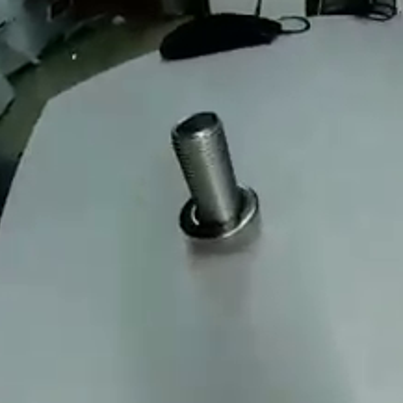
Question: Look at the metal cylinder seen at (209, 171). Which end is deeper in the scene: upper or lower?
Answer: Lower.

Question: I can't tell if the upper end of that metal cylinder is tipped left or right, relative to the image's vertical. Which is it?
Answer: Left.

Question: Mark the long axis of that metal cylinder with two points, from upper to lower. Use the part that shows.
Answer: (191, 115) and (227, 227)

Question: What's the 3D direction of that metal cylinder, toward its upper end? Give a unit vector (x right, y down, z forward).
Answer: [-0.28, -0.74, -0.62]

